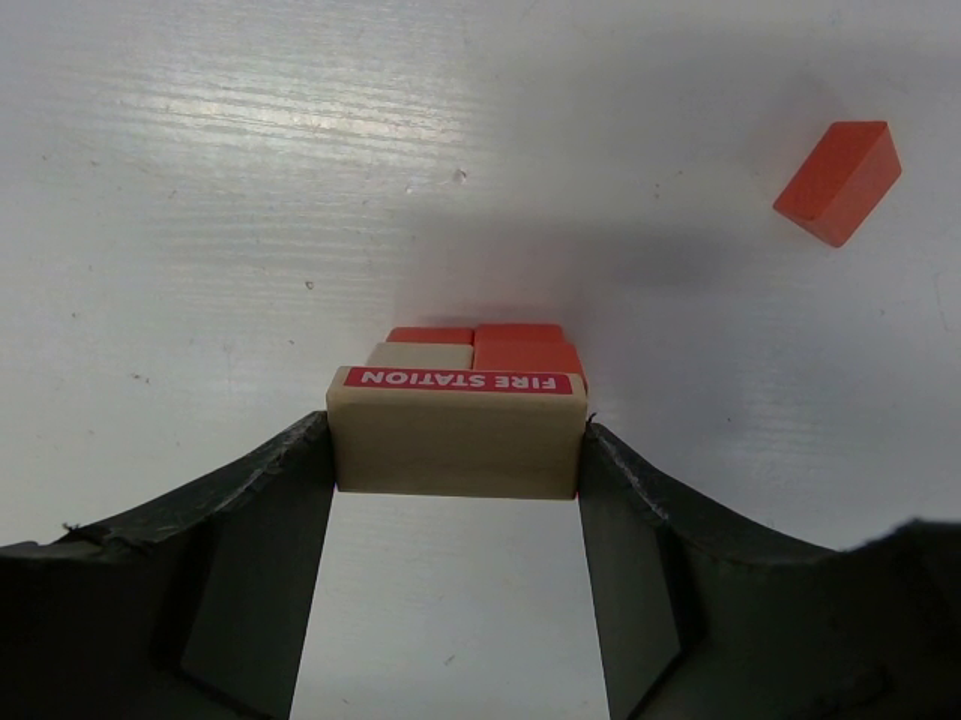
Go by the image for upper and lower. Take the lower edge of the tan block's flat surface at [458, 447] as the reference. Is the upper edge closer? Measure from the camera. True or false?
True
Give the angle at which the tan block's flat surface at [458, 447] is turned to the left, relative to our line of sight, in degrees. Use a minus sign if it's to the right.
4
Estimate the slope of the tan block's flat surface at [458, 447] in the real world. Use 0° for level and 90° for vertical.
4°
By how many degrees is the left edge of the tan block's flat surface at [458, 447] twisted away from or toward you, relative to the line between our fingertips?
Away by 1°
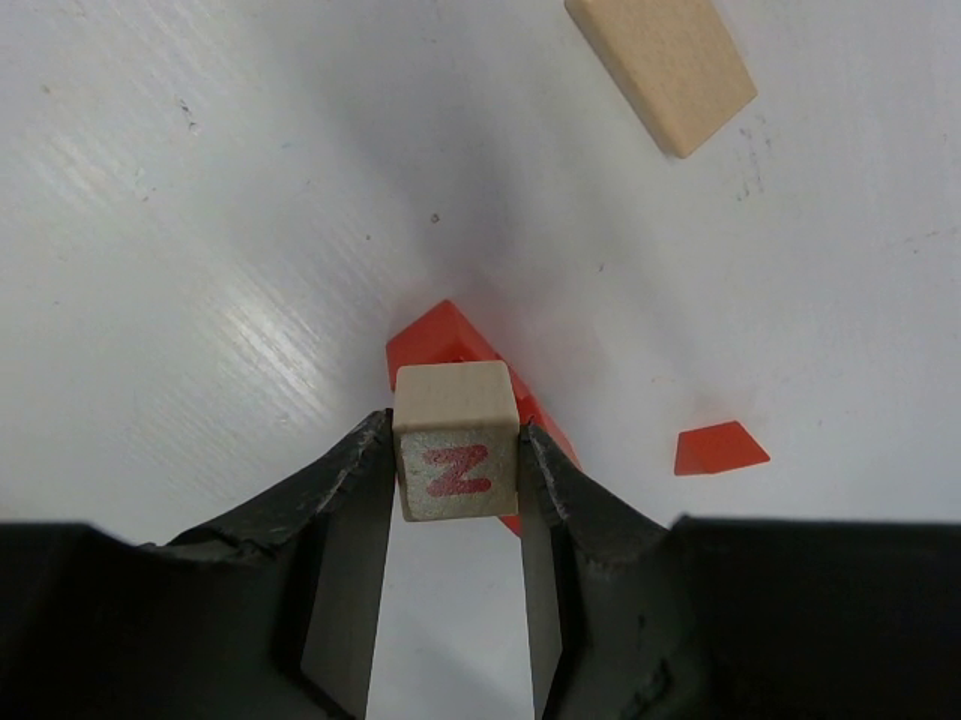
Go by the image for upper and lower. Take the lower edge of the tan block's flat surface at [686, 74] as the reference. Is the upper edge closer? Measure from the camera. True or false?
True
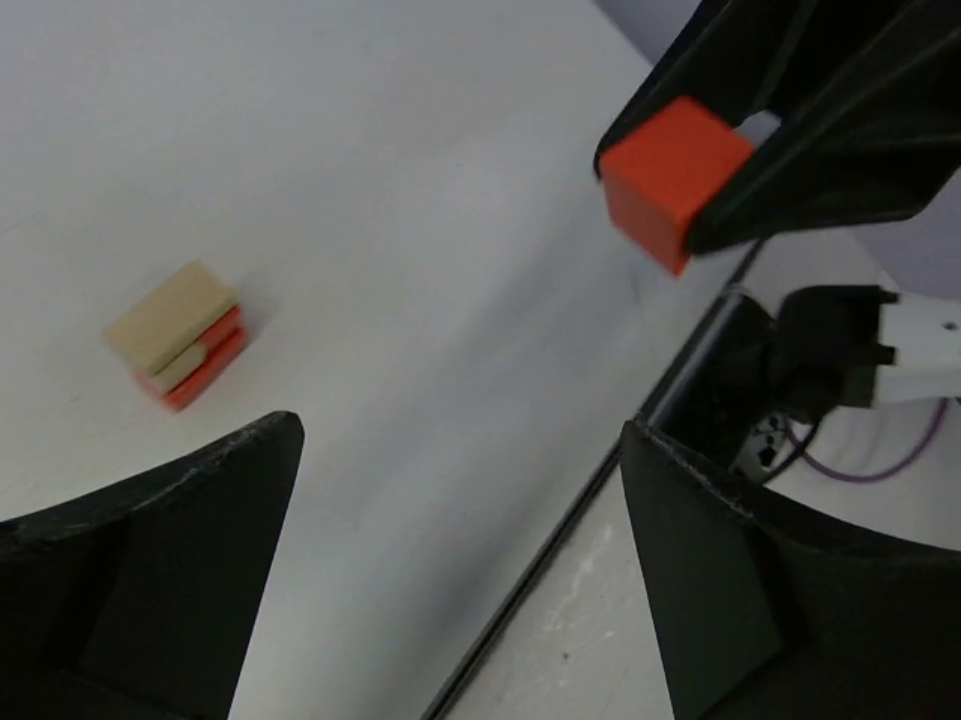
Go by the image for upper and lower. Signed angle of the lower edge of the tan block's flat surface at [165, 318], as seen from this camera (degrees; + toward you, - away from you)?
18
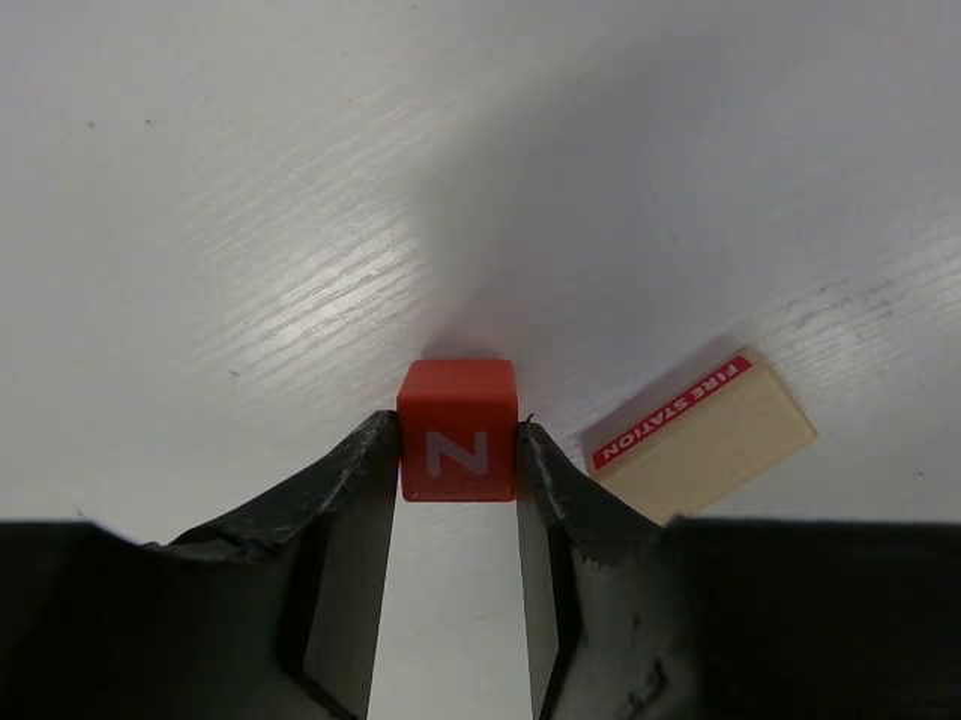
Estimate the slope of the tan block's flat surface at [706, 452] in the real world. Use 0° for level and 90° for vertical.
0°
